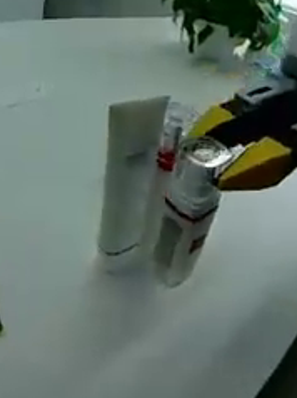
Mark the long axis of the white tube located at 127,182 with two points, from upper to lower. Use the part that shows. 138,93 and 117,271
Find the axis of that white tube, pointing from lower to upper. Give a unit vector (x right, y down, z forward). (0.13, -0.78, -0.61)
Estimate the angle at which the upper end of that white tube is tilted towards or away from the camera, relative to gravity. Away from the camera by 1°.
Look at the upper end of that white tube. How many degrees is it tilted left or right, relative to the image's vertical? Right by 7°.
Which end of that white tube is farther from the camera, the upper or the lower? The lower end.
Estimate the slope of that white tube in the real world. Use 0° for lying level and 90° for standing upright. 87°.
